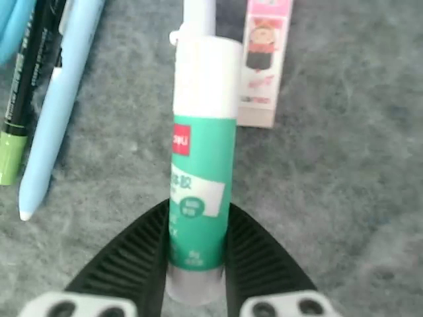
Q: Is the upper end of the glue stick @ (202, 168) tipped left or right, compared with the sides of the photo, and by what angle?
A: right by 4°
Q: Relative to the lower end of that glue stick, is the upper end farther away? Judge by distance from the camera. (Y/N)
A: N
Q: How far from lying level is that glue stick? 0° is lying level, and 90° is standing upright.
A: 2°
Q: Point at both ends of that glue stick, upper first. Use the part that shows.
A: (211, 36) and (192, 304)
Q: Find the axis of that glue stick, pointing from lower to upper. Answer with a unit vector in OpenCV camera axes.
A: x=0.07, y=-0.97, z=-0.23
